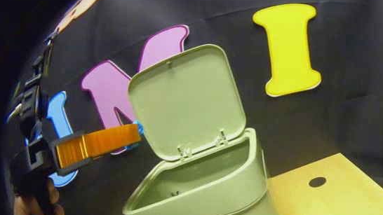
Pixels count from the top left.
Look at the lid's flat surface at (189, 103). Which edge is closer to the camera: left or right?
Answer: Right
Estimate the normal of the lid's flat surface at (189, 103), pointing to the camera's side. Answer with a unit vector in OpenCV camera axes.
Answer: x=-0.20, y=0.17, z=-0.96
